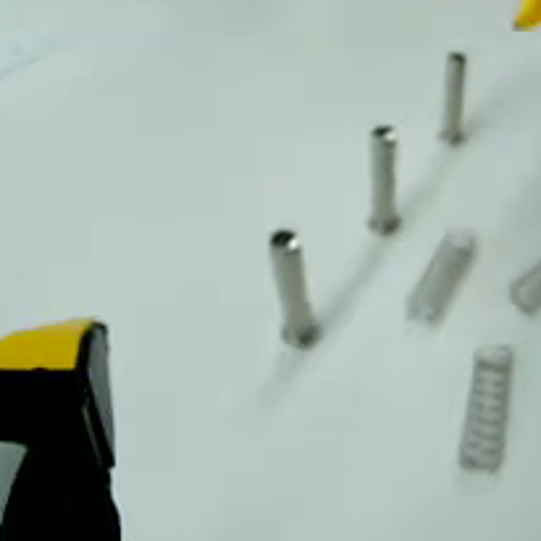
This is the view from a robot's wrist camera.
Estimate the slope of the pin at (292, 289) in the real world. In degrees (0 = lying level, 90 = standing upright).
89°
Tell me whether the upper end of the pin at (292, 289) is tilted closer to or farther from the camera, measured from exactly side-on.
Closer
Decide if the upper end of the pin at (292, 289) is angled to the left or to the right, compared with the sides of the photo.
Left
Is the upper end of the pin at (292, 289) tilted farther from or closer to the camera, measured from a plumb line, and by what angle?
1° farther
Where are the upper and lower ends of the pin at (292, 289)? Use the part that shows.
(281, 229) and (304, 347)
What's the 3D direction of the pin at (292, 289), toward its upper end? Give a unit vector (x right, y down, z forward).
[-0.13, -0.68, -0.72]
